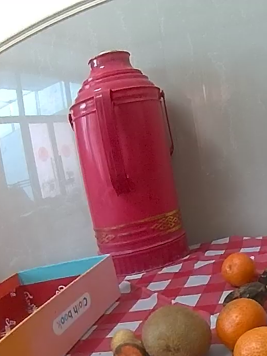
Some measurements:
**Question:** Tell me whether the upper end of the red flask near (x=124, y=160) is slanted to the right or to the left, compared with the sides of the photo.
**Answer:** left

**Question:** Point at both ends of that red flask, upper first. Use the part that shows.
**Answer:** (x=104, y=52) and (x=150, y=269)

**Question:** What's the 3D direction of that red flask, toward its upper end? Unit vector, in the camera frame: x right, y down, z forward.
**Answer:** x=-0.23, y=-0.97, z=-0.03

